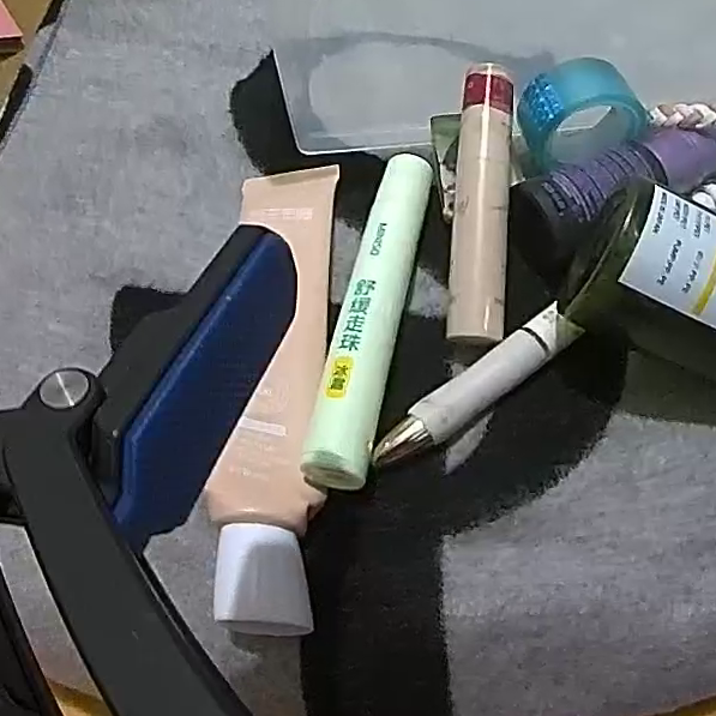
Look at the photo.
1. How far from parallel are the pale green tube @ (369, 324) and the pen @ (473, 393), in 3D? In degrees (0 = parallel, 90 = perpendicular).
43 degrees.
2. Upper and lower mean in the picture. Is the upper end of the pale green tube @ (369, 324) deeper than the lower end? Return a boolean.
True
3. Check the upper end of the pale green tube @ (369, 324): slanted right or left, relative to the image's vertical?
Right.
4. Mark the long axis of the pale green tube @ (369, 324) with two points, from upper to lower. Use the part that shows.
(416, 155) and (328, 492)
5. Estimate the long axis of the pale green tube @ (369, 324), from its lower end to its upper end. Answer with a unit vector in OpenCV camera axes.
(0.23, -0.84, 0.49)
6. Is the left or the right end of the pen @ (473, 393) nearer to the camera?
The left end.
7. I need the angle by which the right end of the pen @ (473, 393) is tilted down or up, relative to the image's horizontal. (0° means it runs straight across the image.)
37 degrees up.
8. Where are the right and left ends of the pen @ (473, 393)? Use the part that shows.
(570, 317) and (374, 466)
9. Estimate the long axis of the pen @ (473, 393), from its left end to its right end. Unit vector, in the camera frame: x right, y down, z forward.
(0.81, -0.57, 0.14)
